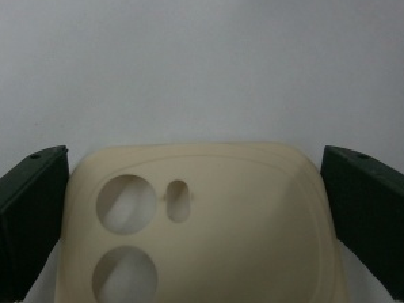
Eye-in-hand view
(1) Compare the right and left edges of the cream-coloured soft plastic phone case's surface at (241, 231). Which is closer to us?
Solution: The left edge.
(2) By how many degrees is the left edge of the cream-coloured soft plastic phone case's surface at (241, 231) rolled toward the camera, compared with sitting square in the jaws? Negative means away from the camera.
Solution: 2
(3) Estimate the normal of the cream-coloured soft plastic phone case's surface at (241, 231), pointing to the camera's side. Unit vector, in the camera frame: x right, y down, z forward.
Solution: x=0.15, y=-0.21, z=-0.97
